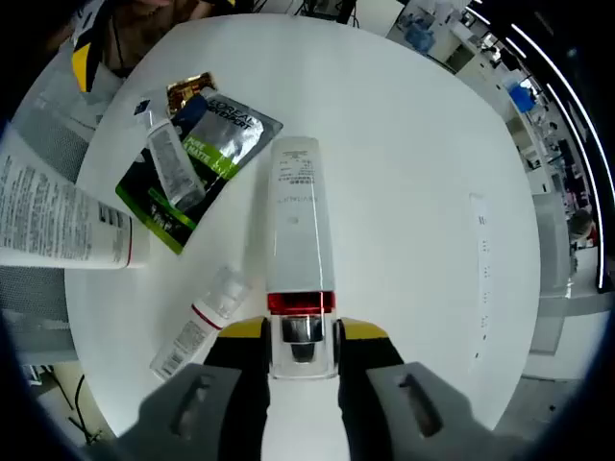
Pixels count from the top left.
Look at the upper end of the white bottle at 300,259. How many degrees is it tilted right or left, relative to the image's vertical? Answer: left by 3°
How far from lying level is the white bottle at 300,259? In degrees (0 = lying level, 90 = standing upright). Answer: 11°
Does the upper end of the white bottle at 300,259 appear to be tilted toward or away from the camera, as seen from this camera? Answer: away
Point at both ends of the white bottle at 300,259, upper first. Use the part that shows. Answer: 295,137 and 306,379
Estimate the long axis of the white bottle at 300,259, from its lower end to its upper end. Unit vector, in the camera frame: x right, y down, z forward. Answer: x=-0.05, y=-0.93, z=0.37
